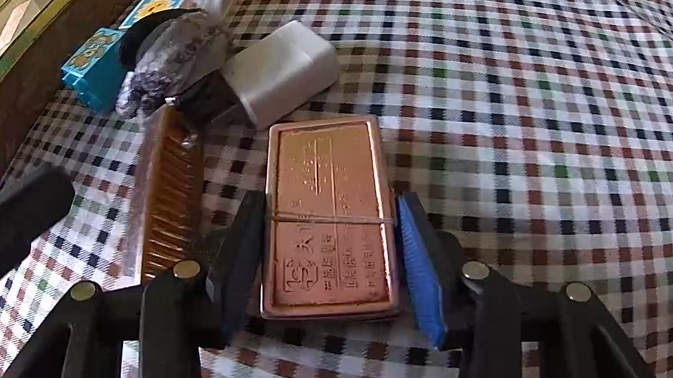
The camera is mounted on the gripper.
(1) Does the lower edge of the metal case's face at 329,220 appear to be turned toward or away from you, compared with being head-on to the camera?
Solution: Toward.
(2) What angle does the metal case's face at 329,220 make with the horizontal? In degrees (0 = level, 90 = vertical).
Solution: 1°.
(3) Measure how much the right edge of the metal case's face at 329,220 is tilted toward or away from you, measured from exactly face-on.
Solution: 7° toward.
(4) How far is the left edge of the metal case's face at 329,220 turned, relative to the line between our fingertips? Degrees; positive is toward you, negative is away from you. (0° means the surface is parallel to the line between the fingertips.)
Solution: -7
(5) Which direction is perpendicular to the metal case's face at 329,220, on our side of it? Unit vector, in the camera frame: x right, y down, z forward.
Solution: (-0.10, -0.44, -0.89)
